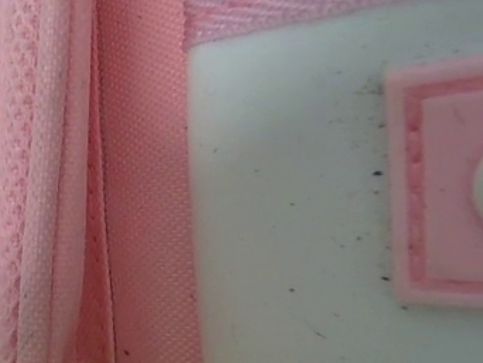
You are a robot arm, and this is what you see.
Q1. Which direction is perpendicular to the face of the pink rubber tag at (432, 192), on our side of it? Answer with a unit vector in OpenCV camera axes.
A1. [-0.47, -0.04, -0.88]

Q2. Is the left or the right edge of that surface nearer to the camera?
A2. The right edge.

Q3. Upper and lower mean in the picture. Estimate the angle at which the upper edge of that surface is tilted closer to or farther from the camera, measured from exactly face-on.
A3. Farther from the camera by 1°.

